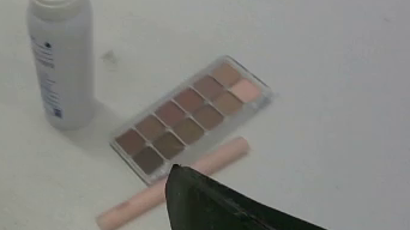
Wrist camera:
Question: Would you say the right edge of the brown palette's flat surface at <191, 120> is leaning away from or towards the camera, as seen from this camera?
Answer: away from the camera

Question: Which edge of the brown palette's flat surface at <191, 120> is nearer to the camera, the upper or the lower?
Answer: the lower edge

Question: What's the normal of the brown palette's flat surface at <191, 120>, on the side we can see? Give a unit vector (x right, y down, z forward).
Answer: (0.18, -0.53, -0.83)

